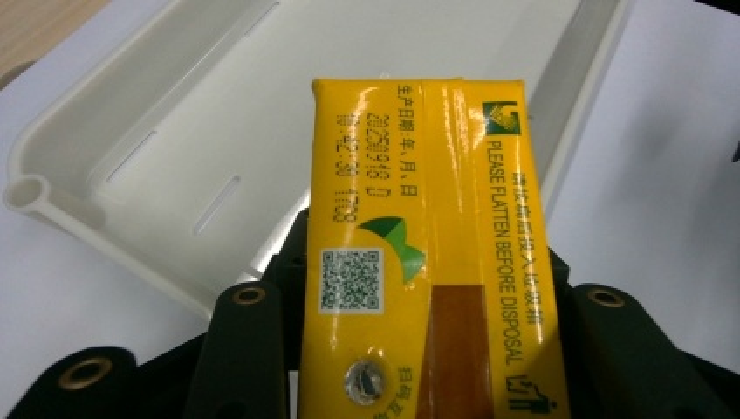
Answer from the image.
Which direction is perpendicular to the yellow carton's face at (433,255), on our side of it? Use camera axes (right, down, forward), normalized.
[0.01, -0.27, -0.96]

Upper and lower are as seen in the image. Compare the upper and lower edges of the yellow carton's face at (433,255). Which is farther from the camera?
upper

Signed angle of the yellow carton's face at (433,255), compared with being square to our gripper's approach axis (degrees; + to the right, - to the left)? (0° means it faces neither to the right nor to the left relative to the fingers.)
1

